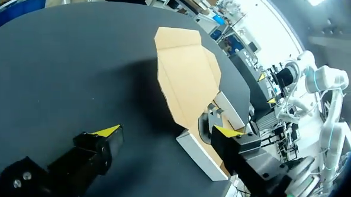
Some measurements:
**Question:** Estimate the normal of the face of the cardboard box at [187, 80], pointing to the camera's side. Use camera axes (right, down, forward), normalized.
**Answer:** (0.77, -0.15, -0.62)

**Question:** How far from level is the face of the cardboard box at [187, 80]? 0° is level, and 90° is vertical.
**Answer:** 21°.

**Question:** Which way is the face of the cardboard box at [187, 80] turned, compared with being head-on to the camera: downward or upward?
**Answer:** Upward.

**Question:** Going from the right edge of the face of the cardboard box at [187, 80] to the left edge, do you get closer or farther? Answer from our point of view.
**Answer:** Closer.

